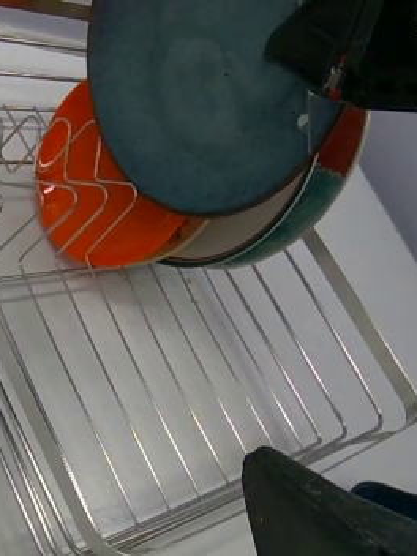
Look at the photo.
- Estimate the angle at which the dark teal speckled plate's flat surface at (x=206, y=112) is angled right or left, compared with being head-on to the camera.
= Left by 28°.
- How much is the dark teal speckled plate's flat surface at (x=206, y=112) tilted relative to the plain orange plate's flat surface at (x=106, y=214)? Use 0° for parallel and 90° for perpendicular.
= 7°.
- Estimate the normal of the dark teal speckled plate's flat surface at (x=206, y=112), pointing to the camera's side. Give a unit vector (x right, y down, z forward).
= (-0.46, 0.10, -0.88)
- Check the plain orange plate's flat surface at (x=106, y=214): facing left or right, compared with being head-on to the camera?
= Left.
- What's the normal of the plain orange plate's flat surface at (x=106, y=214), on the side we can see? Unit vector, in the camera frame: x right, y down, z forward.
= (-0.37, 0.02, -0.93)
